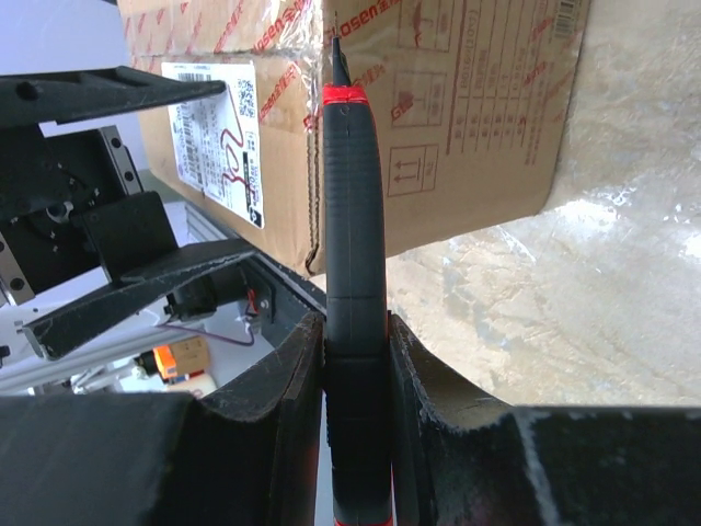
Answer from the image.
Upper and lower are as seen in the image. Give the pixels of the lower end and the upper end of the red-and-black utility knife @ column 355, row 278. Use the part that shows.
column 361, row 525 and column 348, row 37
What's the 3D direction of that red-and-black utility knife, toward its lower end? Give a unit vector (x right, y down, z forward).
x=0.03, y=0.99, z=-0.10
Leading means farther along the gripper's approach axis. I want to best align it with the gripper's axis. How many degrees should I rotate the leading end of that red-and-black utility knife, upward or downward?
Turn it 35 deg down
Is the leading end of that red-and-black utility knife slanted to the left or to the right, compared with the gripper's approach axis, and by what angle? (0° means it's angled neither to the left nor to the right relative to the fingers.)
2 deg left
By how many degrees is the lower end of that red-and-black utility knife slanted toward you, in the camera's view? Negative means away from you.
5
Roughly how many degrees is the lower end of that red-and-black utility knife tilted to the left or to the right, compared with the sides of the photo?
2 deg right
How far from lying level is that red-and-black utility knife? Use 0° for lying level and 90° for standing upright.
16 deg
